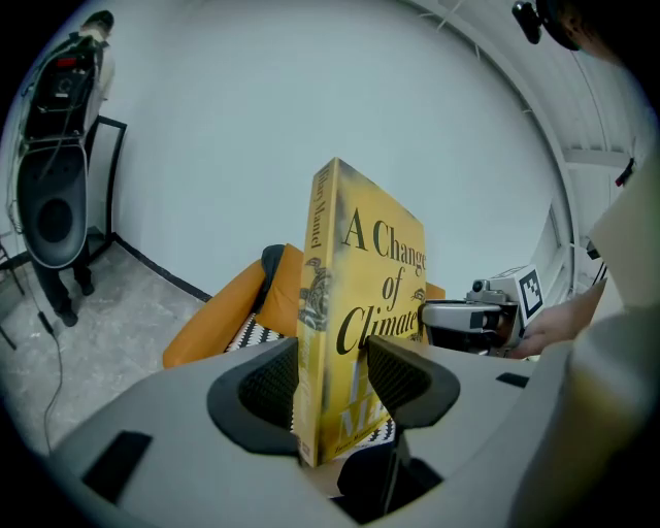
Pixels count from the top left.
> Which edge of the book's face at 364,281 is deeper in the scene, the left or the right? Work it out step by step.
Normal (right, down, forward): x=0.57, y=-0.06, z=-0.82
Result: right
